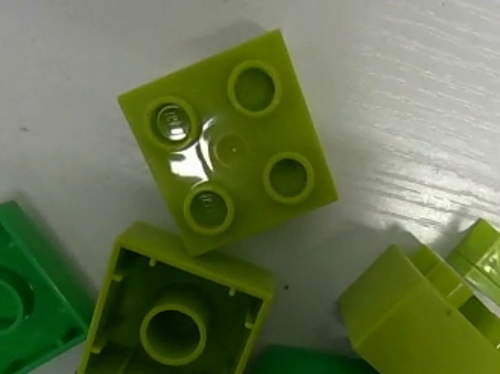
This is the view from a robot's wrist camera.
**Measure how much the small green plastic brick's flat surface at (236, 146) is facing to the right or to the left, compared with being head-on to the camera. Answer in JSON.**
{"direction": "left", "degrees": 7}

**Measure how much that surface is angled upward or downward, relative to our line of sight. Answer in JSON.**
{"direction": "down", "degrees": 2}

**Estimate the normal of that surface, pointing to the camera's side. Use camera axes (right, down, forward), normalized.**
(-0.09, 0.10, -0.99)

